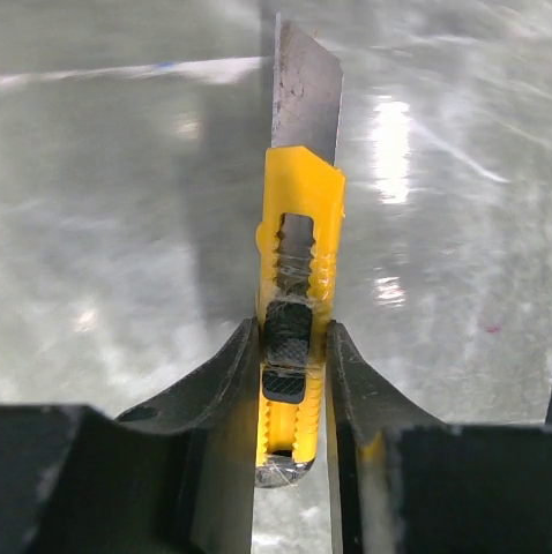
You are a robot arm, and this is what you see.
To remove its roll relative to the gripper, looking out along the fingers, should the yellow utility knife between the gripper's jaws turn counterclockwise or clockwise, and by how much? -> turn it 3° counterclockwise
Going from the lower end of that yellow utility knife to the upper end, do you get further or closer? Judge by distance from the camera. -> closer
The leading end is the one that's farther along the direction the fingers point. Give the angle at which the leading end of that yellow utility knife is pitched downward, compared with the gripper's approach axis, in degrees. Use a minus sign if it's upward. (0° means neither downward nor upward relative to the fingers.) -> -60
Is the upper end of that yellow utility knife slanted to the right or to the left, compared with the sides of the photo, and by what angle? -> 2° to the right
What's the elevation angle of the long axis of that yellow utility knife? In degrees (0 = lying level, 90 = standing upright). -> 5°
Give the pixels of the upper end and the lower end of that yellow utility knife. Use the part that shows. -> column 308, row 17 and column 289, row 487
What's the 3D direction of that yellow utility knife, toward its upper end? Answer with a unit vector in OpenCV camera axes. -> (0.02, -0.94, -0.34)
